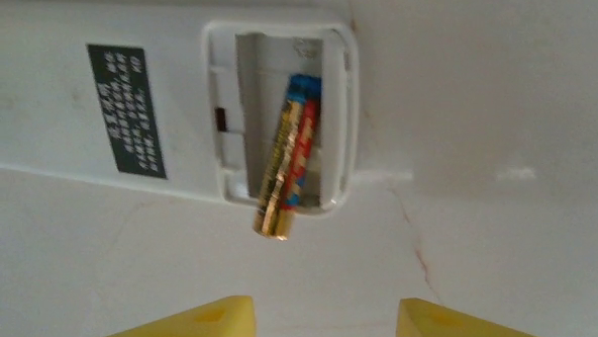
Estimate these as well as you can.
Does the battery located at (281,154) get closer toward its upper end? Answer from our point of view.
Yes

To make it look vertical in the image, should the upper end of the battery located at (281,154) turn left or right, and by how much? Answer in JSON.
{"turn": "left", "degrees": 14}

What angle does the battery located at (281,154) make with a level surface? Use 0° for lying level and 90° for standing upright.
13 deg

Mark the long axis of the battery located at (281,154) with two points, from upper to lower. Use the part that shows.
(301,73) and (261,235)

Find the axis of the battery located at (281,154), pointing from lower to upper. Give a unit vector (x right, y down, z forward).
x=0.24, y=-0.92, z=-0.30

